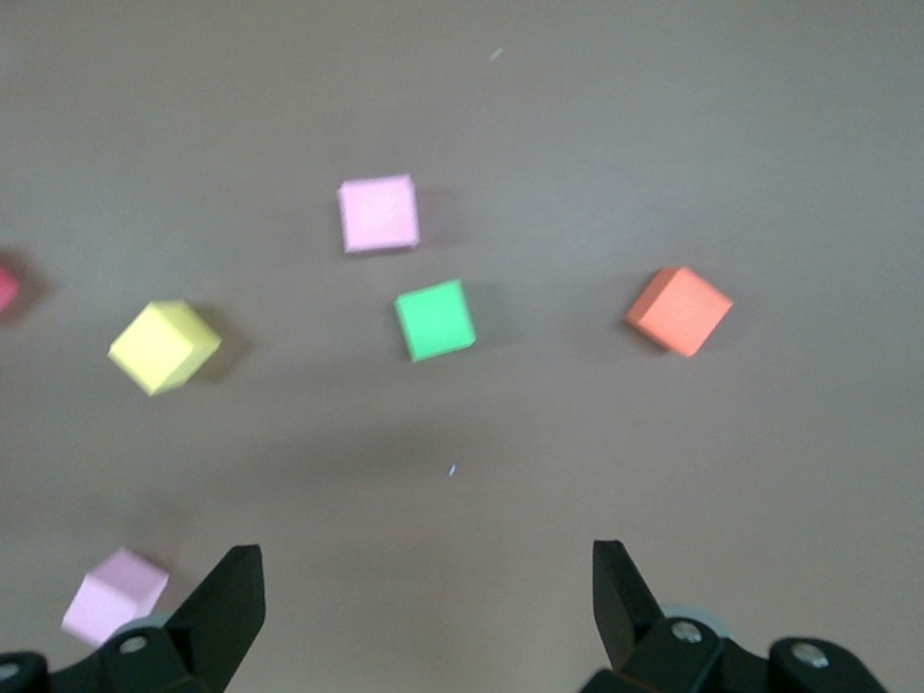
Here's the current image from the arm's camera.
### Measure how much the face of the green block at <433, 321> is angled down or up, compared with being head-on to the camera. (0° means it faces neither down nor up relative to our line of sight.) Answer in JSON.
{"direction": "down", "degrees": 6}

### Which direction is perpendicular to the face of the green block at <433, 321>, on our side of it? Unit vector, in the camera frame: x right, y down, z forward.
[-0.07, 0.14, -0.99]

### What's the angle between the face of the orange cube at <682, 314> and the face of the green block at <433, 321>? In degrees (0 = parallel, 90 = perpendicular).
2°

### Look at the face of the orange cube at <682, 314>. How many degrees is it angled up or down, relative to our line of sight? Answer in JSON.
{"direction": "down", "degrees": 3}

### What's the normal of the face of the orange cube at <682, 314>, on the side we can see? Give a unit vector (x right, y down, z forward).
[-0.09, 0.11, -0.99]

